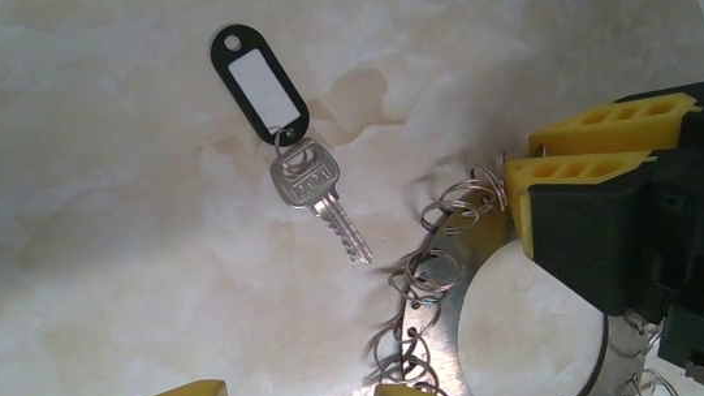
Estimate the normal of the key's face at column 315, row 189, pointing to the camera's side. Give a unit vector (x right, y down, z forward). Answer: (0.41, -0.02, -0.91)
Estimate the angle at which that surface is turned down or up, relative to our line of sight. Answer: 2 deg up
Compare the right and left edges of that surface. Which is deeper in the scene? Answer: right
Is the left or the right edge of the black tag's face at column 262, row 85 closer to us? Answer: left
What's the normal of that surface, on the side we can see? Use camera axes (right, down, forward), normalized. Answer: (0.39, -0.06, -0.92)
